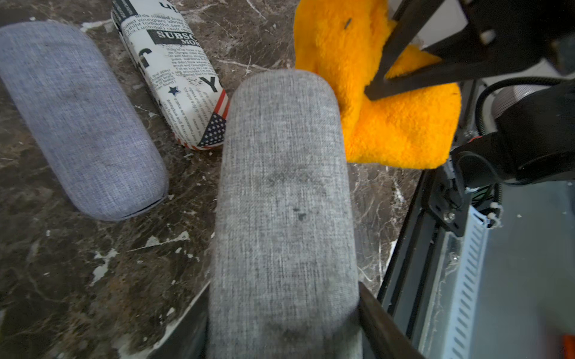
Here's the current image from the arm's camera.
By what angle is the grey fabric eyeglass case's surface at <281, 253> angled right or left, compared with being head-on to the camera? 2 deg right.
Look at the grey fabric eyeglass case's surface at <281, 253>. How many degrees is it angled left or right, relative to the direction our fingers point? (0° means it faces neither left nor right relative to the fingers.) 4 deg right.
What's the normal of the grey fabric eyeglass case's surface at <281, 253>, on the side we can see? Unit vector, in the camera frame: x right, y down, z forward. [0.06, -0.30, -0.95]
